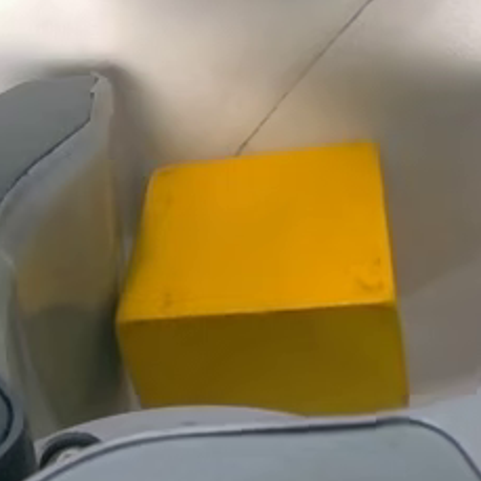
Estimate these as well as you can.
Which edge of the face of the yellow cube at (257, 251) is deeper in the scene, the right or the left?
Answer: The left edge
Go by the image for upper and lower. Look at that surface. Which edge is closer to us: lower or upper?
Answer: The lower edge
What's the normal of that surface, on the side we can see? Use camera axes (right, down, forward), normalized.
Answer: (-0.17, -0.76, -0.63)
